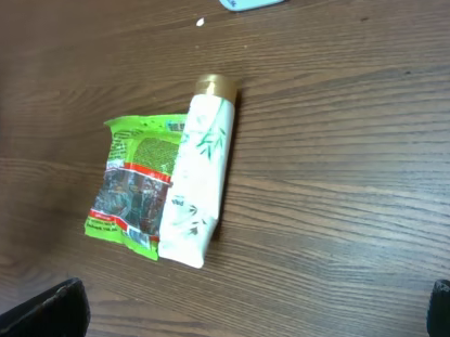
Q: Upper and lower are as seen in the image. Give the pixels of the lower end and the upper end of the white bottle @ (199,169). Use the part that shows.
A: (180,264) and (218,74)
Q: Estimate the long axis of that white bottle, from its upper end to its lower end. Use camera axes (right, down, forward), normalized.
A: (-0.18, 0.98, -0.13)
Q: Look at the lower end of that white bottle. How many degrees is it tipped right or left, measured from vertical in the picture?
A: left by 11°
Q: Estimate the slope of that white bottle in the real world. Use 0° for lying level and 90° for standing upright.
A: 1°
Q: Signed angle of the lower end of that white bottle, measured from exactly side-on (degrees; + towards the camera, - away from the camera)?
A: 7
